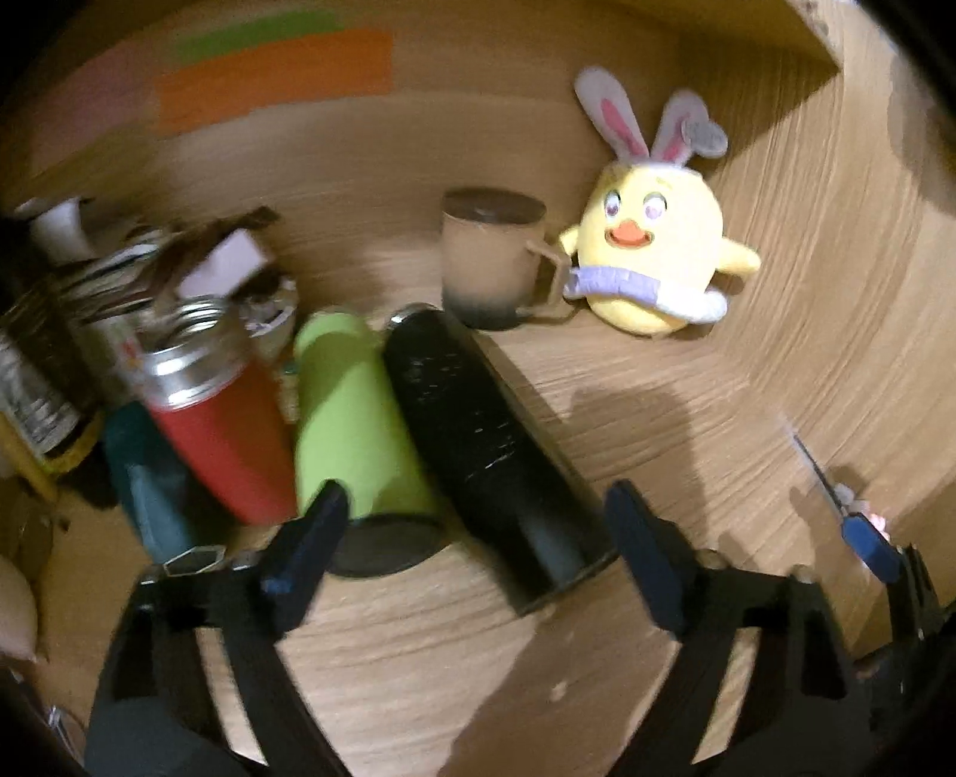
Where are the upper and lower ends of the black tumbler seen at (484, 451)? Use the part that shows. (402, 309) and (569, 590)
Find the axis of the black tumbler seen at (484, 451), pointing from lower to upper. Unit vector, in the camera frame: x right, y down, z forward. [-0.43, -0.66, 0.62]
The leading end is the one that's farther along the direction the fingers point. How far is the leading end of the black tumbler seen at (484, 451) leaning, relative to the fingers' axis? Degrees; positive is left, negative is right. 29
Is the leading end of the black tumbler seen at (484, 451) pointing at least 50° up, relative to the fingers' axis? Nope.
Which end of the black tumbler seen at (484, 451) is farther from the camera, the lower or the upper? Upper.
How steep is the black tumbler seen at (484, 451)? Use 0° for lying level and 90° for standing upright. 1°.
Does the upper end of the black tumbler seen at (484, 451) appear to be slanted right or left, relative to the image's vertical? Left.
